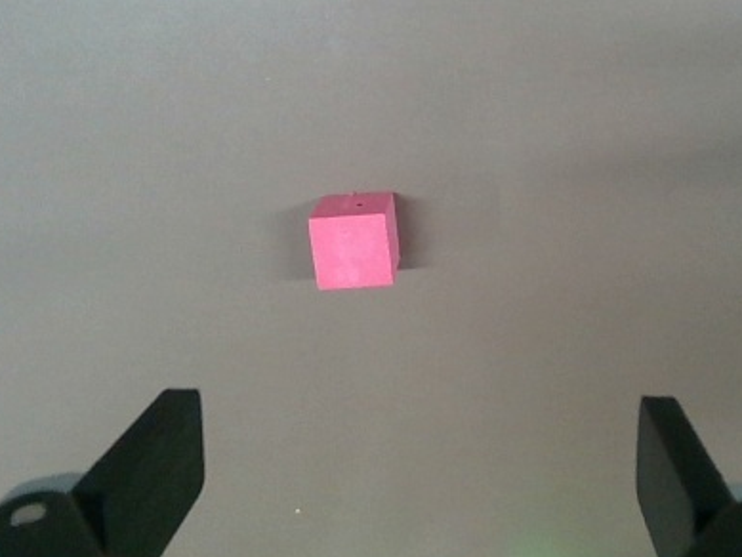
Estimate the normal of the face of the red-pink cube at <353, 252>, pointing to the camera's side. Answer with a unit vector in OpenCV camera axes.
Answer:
x=-0.15, y=0.37, z=-0.91
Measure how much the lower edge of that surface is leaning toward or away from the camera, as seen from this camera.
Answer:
20 degrees away from the camera
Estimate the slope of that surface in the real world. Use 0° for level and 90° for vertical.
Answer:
2 degrees
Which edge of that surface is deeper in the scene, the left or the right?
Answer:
The left edge
